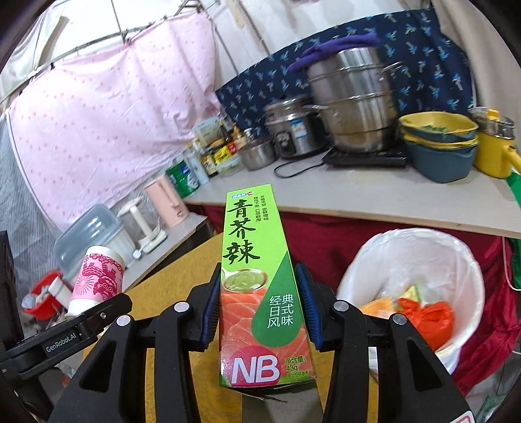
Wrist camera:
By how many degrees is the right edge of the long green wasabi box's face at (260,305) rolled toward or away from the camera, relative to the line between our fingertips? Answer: toward by 10 deg
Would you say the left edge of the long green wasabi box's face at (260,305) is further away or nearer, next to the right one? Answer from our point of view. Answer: further away
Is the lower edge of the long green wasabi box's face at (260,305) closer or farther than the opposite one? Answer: closer
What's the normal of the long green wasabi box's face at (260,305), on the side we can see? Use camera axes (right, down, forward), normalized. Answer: [-0.18, -0.76, -0.62]
